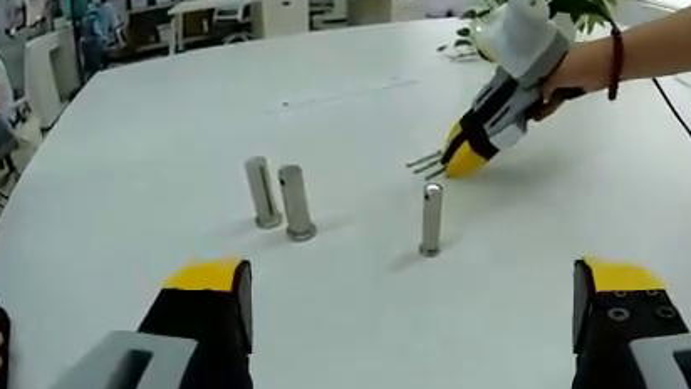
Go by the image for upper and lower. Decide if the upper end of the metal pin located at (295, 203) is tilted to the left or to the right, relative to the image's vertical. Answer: to the left
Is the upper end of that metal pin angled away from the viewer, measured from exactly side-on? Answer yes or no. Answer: no
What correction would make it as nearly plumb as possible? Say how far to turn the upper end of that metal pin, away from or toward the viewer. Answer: turn it 2 degrees toward the viewer
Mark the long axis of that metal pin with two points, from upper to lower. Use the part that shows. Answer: (288, 164) and (303, 241)
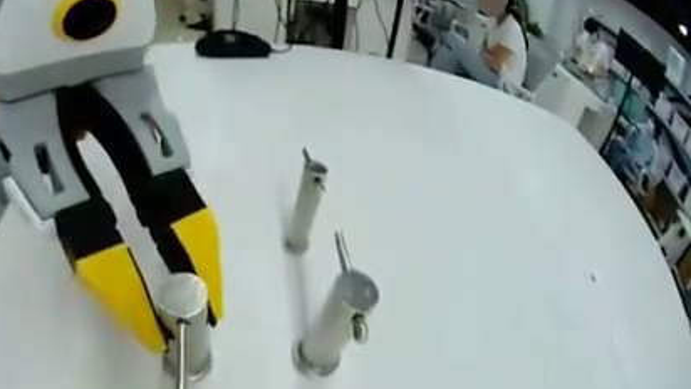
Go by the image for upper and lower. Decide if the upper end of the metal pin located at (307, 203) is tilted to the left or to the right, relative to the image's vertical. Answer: to the right
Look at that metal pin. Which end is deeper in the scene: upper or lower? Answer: the lower end
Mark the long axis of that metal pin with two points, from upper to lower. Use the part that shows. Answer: (319, 153) and (292, 253)
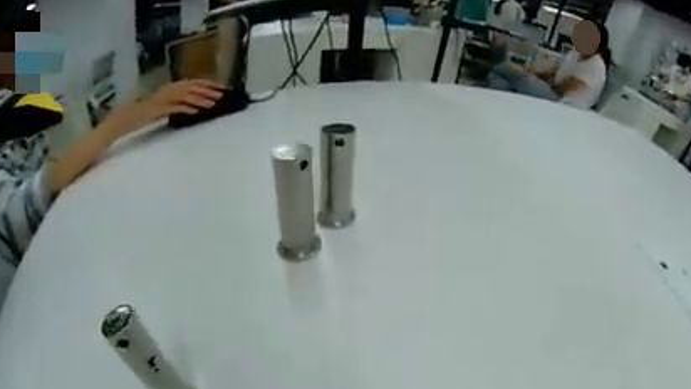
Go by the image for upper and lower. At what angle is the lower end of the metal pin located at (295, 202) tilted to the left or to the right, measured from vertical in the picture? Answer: 4 degrees to the right
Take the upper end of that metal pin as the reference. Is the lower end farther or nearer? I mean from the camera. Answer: farther
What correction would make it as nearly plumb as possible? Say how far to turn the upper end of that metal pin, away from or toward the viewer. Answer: 0 degrees
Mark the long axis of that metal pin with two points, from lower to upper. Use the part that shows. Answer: (300, 260) and (292, 144)
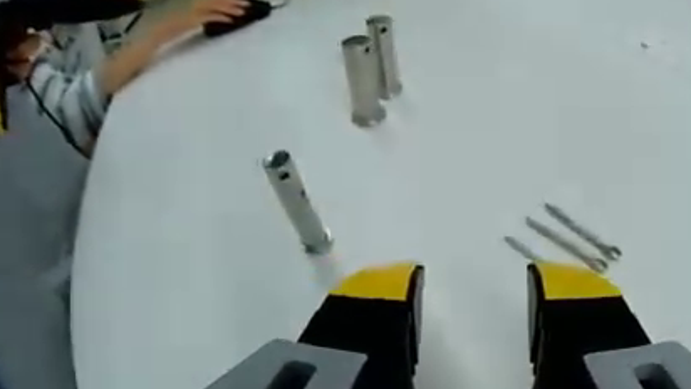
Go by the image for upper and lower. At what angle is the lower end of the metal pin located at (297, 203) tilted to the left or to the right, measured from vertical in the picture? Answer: 27 degrees to the right
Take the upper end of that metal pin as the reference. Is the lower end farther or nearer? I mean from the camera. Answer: farther
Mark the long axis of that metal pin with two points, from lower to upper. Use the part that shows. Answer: (323, 252) and (273, 153)
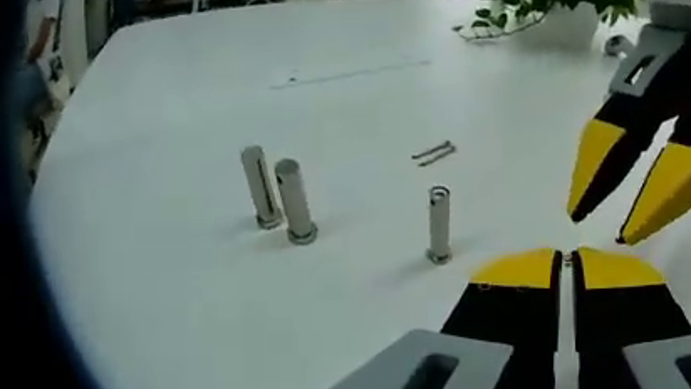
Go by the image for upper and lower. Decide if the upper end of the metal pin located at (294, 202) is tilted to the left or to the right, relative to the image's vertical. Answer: to the left
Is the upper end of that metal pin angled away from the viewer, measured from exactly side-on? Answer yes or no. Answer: no
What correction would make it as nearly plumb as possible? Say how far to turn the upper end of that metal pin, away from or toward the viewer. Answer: turn it 1 degree toward the viewer
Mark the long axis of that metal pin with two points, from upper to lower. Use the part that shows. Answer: (285, 159) and (306, 244)
